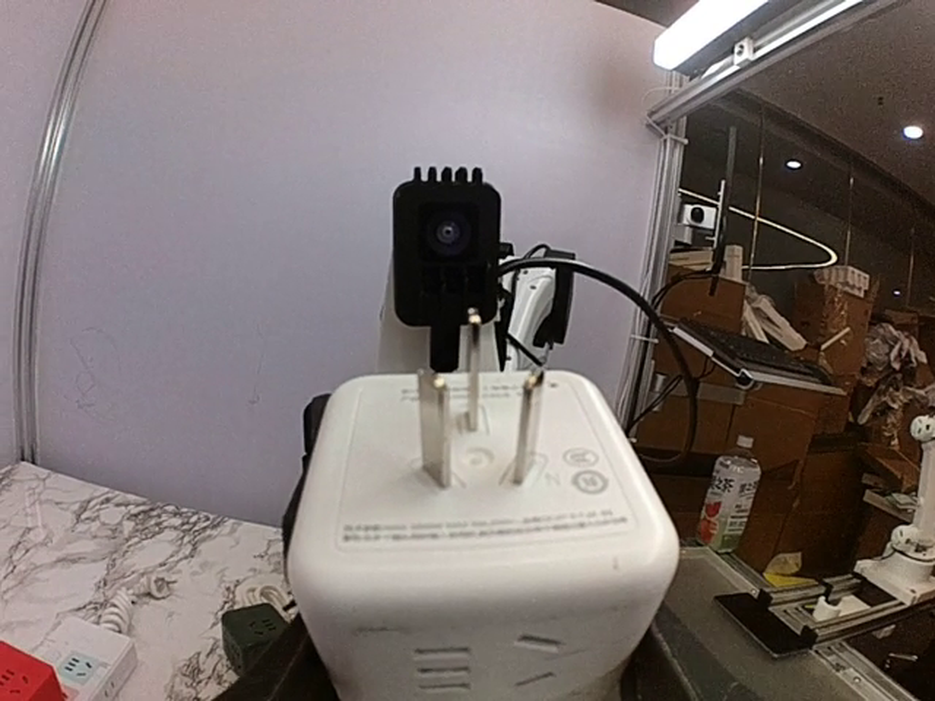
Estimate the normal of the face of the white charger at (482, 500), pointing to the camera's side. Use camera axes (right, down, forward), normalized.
(0.00, -0.86, -0.52)

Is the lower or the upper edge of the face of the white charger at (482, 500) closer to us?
Lower.

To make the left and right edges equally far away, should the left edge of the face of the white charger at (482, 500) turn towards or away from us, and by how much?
Turn it 2° away from us.

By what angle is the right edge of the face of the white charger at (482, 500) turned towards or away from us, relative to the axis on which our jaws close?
2° away.

